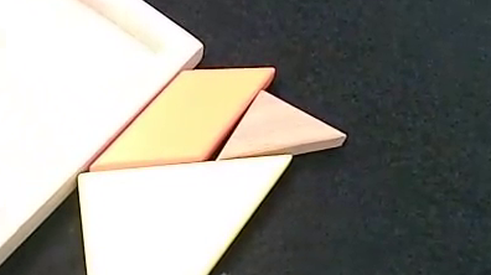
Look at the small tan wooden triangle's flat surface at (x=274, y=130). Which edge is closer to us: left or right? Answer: left
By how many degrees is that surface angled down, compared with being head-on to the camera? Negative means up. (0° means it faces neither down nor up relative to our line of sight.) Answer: -29
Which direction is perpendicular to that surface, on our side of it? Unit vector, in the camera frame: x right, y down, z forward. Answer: x=0.21, y=-0.45, z=-0.87
